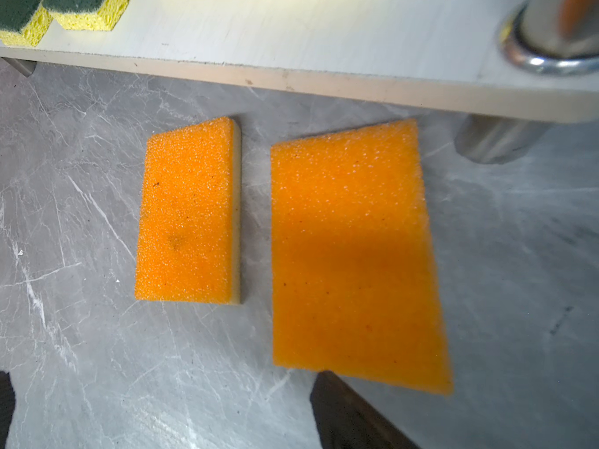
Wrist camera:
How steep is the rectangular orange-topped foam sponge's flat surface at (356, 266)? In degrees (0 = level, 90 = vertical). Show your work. Normal (right, down, forward): x=-0.13, y=-0.24, z=-0.96
Up: x=-0.12, y=-0.25, z=-0.96
Result: 1°
